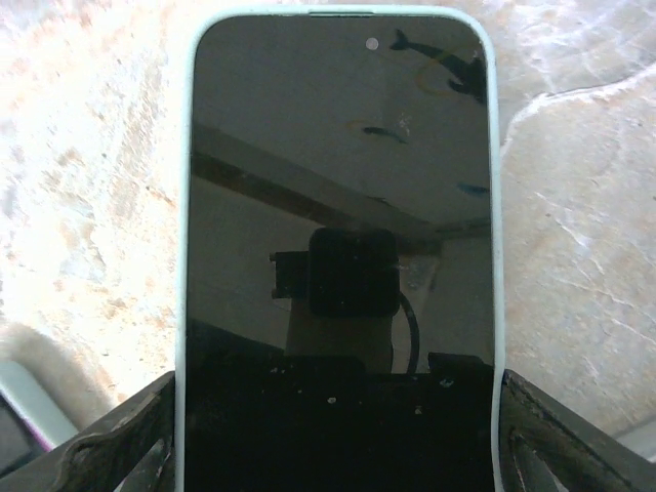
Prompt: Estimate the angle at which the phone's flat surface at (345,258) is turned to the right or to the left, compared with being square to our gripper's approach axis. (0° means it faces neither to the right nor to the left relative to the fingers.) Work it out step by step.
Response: Normal (right, down, forward): x=0.00, y=-0.08, z=-1.00
Fingers: x=0.02, y=-0.44, z=0.90
Result: 2 degrees right

